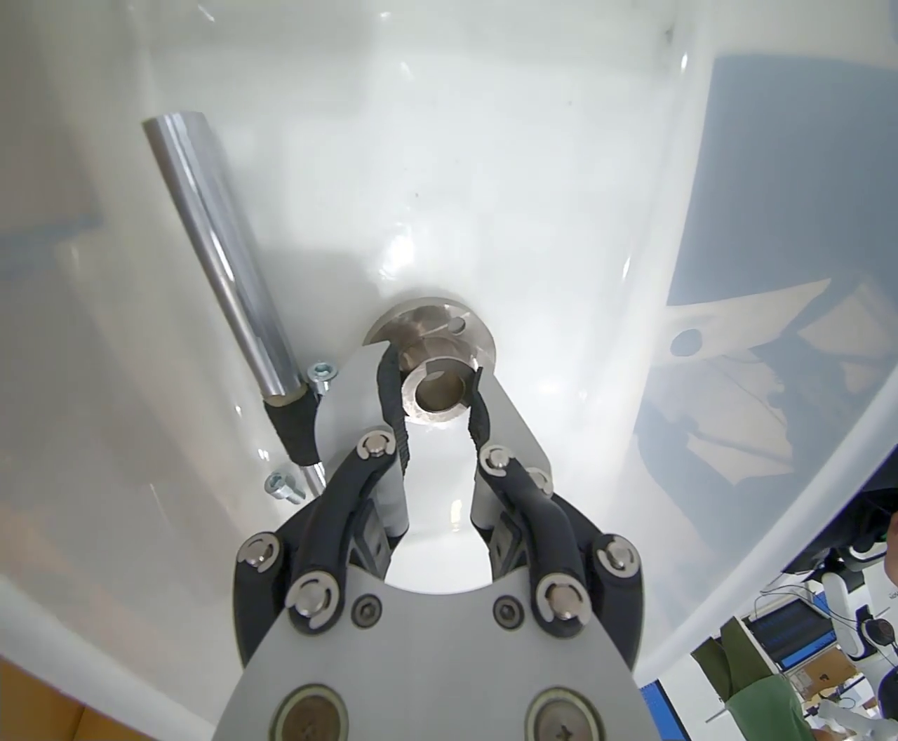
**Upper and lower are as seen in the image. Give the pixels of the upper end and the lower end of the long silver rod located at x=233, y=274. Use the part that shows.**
x=170, y=113 and x=287, y=398

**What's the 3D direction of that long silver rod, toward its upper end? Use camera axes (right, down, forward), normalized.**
x=-0.13, y=-0.86, z=-0.49

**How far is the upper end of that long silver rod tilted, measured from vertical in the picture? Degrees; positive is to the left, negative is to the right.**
22

